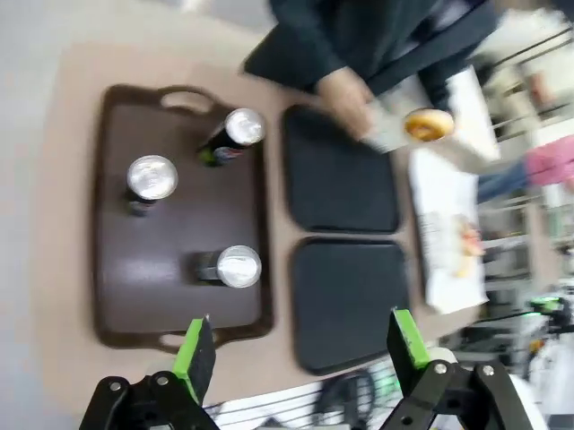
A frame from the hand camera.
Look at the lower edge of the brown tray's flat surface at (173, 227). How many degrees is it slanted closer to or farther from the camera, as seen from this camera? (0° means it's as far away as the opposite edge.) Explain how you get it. Normal (right, down, forward): [0.53, -0.17, -0.83]
Result: 8 deg closer to the camera
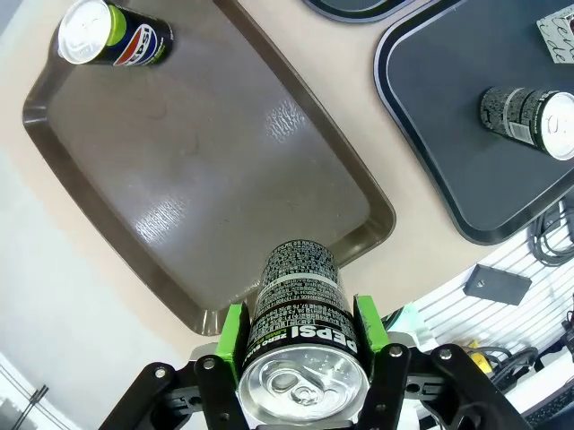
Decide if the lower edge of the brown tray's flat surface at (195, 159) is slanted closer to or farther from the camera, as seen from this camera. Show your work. Normal (right, down, forward): [-0.09, 0.39, -0.92]
Result: farther from the camera
